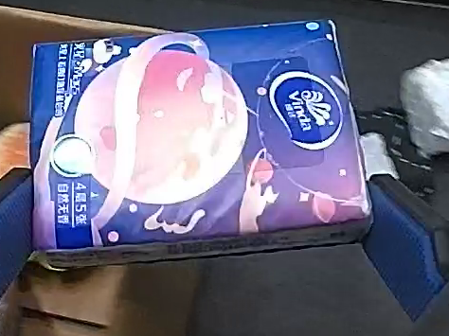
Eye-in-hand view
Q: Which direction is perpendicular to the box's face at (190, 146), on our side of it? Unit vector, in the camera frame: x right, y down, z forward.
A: (-0.02, -0.36, -0.93)
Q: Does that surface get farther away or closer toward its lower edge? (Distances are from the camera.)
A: closer
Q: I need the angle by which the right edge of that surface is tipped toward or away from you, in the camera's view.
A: 4 degrees toward me
